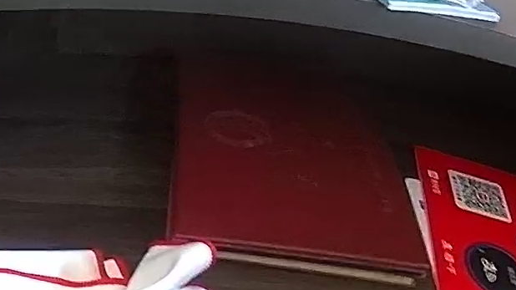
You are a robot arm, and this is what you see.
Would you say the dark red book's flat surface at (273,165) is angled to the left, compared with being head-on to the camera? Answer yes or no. no
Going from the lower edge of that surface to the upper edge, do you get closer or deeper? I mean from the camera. deeper
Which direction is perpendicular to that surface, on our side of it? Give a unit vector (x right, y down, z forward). (0.18, -0.81, -0.57)
